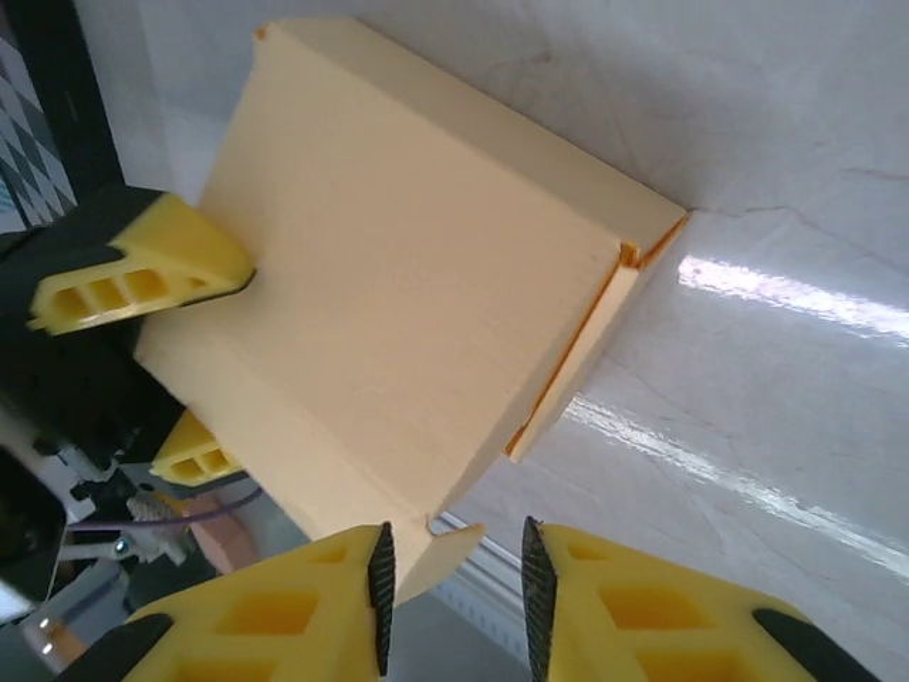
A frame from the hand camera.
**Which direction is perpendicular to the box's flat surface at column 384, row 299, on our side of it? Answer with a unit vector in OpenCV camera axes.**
x=-0.45, y=0.09, z=-0.89

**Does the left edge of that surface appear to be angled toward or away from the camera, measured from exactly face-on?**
Away from the camera

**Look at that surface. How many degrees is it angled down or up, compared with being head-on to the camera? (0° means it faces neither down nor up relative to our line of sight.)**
2° down

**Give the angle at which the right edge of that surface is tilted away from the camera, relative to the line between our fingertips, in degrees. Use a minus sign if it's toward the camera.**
-27

